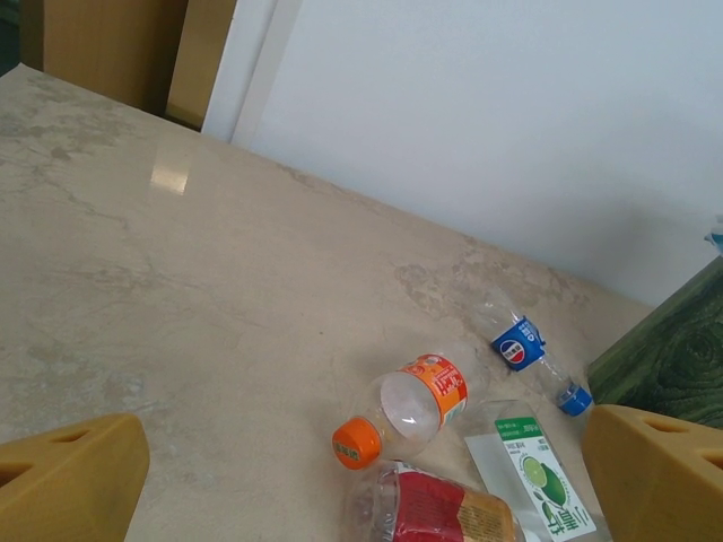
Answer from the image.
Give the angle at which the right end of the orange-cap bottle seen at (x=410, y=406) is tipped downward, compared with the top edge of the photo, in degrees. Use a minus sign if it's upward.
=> -38
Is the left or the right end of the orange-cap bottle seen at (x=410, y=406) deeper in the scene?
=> right
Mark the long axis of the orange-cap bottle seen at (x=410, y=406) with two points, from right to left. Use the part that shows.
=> (x=478, y=353) and (x=340, y=462)
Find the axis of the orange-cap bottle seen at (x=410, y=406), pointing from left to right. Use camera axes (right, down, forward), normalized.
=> (0.72, -0.33, 0.61)
